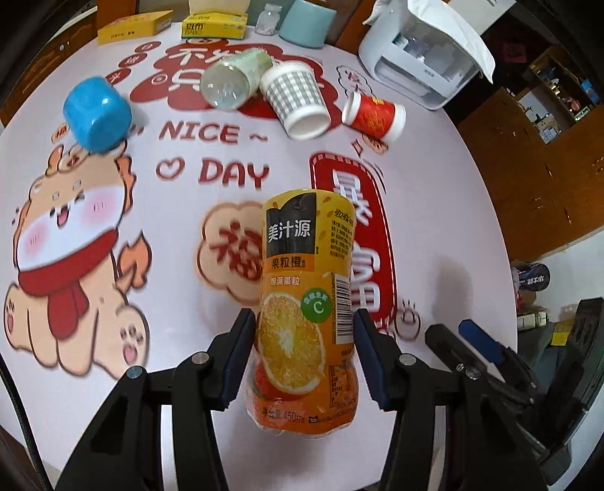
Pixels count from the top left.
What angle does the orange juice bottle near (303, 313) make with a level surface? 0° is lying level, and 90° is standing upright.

1 degree

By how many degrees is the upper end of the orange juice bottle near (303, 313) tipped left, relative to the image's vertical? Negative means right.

-1

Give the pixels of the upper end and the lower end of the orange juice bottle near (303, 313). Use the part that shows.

(306, 189) and (300, 435)

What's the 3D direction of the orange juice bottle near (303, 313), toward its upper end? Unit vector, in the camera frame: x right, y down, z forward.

x=0.02, y=-0.94, z=0.35

